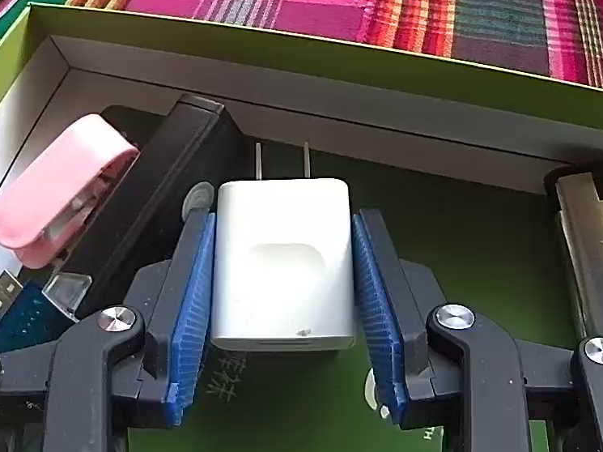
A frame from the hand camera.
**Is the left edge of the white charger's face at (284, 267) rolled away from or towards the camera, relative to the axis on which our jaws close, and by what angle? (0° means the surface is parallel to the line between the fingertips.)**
5 degrees away from the camera

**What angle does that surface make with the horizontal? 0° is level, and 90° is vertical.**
3 degrees

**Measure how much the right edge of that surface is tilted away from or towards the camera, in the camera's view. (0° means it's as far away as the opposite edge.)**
5 degrees towards the camera

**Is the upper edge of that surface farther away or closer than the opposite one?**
farther away

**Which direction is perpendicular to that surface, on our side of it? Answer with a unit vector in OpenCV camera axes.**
[-0.05, -0.33, -0.94]

